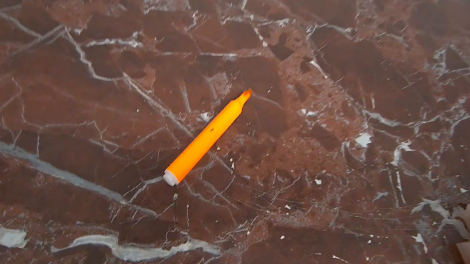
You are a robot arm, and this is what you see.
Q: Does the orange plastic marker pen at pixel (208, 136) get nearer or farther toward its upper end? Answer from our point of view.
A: Farther
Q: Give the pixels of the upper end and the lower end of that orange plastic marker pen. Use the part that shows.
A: (250, 89) and (166, 182)
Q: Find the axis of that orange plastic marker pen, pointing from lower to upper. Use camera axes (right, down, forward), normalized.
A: (0.58, -0.64, 0.50)
